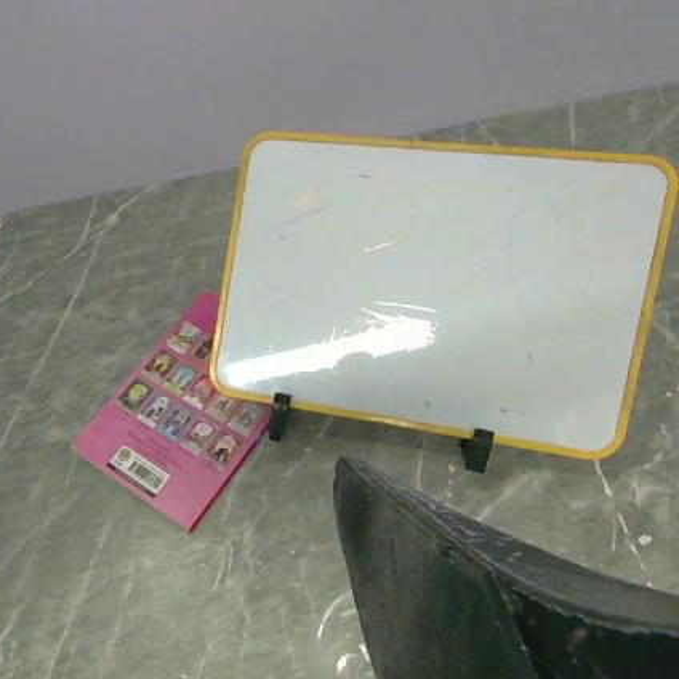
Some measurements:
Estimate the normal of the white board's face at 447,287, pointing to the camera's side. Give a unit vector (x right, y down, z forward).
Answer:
x=-0.01, y=-0.04, z=-1.00
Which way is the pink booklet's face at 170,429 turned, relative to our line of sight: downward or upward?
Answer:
Up.
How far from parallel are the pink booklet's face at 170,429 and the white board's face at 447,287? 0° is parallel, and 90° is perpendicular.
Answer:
31 degrees.
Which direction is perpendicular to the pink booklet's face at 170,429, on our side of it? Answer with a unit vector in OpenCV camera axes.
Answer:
x=0.04, y=-0.55, z=-0.83
